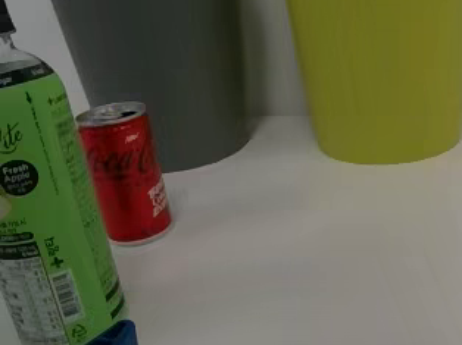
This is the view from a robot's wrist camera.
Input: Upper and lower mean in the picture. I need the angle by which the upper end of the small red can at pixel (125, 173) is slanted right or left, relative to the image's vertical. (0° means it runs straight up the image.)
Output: left by 13°
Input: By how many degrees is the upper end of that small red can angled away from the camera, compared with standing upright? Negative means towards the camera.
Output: 0
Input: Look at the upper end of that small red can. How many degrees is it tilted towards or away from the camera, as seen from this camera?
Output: towards by 21°
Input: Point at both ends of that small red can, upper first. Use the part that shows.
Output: (109, 104) and (142, 242)
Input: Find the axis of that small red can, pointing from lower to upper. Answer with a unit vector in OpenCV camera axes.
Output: x=-0.14, y=-0.91, z=-0.38
